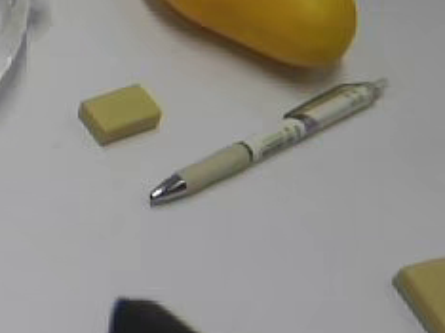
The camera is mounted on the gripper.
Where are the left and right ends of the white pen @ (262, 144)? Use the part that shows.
(149, 202) and (385, 80)

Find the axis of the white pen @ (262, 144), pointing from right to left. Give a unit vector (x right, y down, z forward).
x=-0.69, y=0.40, z=-0.60

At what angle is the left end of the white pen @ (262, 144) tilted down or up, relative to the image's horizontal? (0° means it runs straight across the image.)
Down by 27°

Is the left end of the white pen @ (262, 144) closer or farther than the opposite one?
Closer

